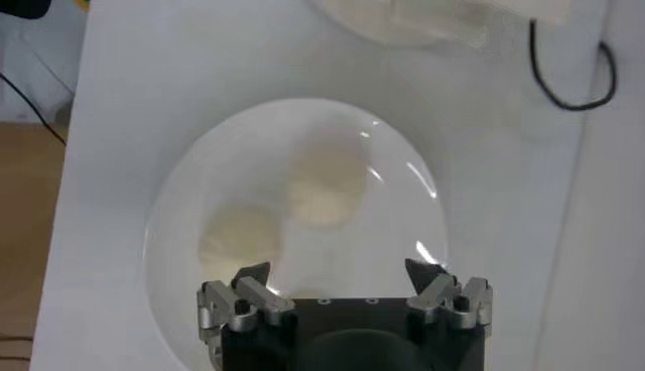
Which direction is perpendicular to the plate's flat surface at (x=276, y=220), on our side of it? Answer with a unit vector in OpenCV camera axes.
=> x=0.27, y=0.08, z=-0.96
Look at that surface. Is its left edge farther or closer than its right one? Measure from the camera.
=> closer
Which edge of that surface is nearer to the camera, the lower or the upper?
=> the upper edge
